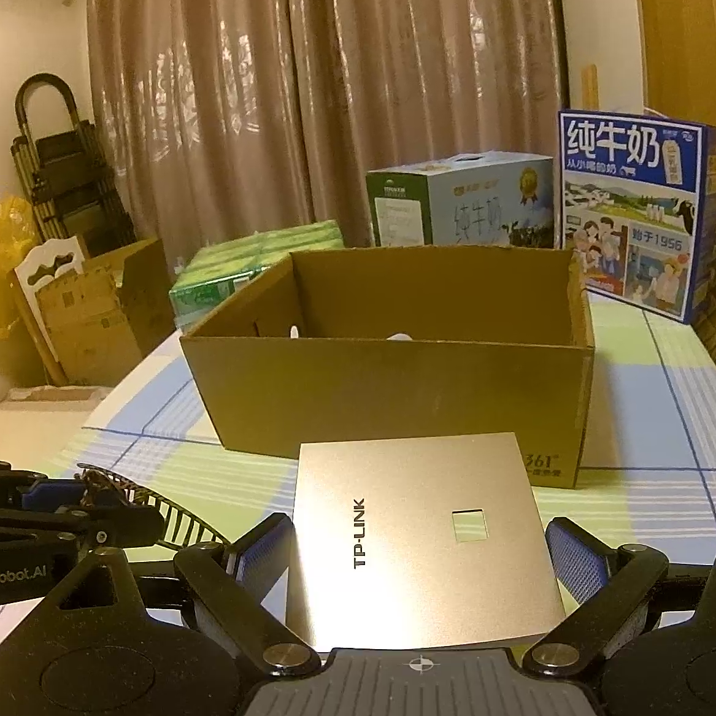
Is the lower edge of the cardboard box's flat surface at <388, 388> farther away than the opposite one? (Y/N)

Y

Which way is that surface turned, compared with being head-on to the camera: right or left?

Left

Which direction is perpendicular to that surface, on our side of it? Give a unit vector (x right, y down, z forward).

[-0.34, 0.53, -0.77]

